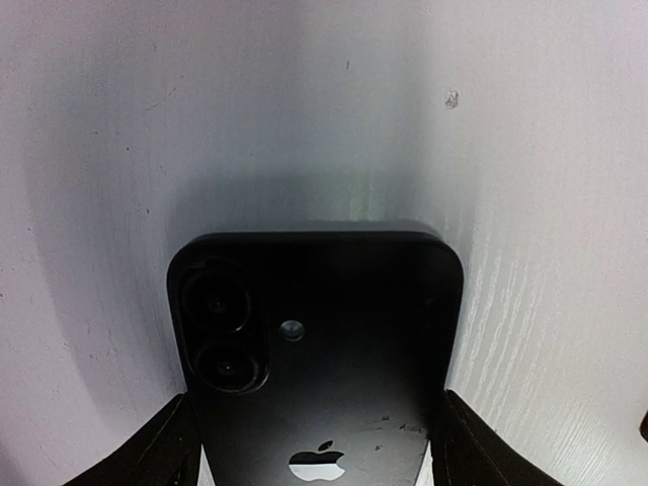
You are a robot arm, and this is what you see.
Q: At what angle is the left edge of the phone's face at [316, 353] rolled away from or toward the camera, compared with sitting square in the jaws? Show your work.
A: Normal (right, down, forward): (0.07, 0.28, -0.96)
Line between the fingertips: (1.00, 0.00, 0.02)
Result: toward the camera by 3 degrees
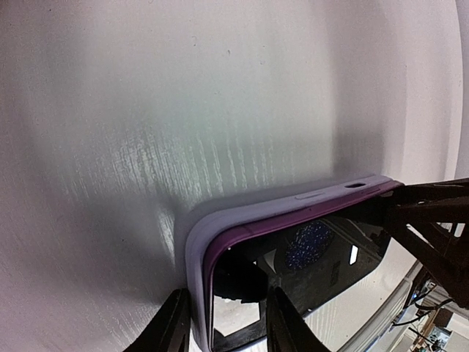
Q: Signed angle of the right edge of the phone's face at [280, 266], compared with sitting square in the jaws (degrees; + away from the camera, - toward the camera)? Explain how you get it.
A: Normal (right, down, forward): (0.49, 0.30, -0.82)
Line between the fingertips: (1.00, 0.00, 0.02)
Result: 28
